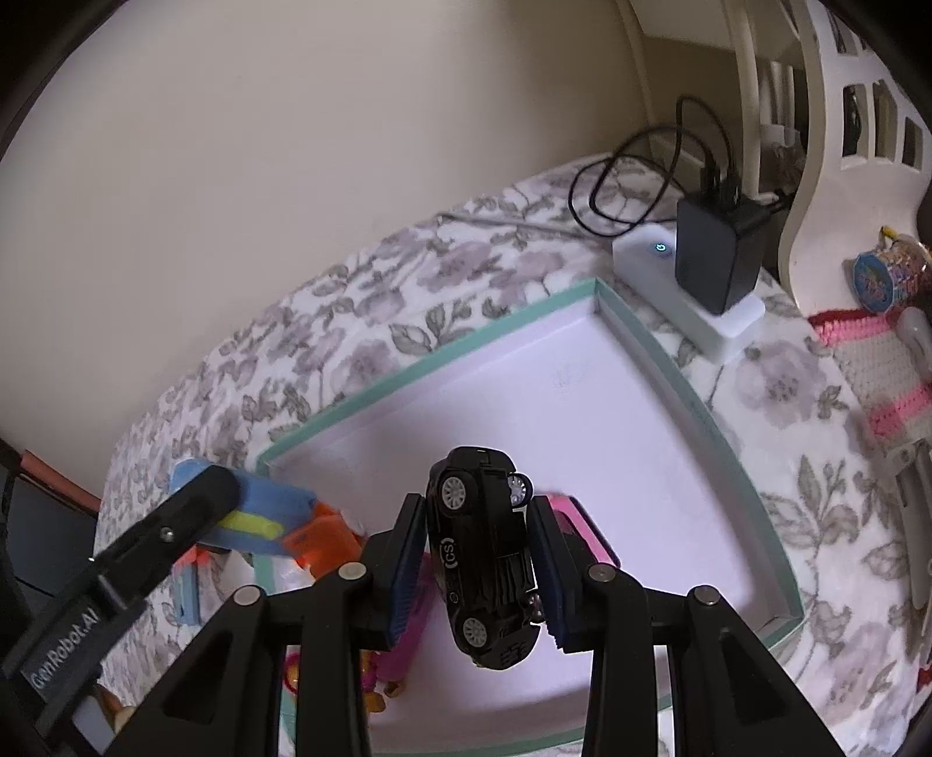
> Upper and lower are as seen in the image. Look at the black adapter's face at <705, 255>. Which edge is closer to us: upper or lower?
Upper.
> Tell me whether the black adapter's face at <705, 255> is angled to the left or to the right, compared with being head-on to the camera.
Left.
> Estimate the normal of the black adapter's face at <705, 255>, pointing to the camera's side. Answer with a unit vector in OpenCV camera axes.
x=-0.82, y=0.57, z=0.01
